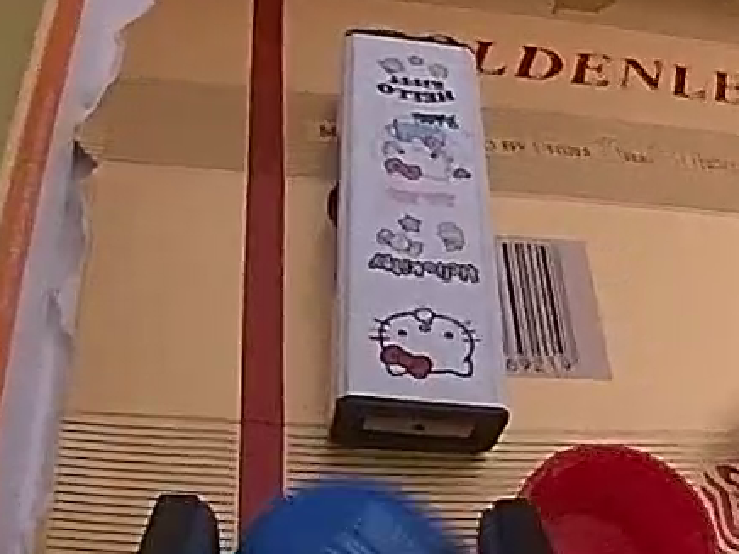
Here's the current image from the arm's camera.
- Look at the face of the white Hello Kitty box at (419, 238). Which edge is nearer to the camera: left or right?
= The left edge
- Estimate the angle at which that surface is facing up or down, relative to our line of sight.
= Up by 39°
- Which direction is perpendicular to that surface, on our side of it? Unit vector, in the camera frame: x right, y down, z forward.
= (0.20, -0.58, -0.79)
